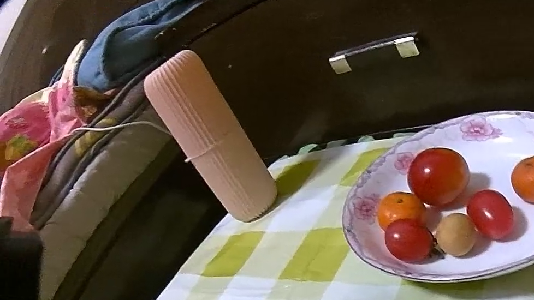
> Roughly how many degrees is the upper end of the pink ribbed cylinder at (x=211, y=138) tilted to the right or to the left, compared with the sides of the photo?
34° left
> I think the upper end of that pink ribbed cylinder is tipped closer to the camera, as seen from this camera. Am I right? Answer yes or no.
yes
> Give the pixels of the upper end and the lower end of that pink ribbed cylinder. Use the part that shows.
(x=163, y=63) and (x=264, y=213)
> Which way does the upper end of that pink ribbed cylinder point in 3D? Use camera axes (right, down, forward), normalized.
(-0.52, -0.81, -0.28)
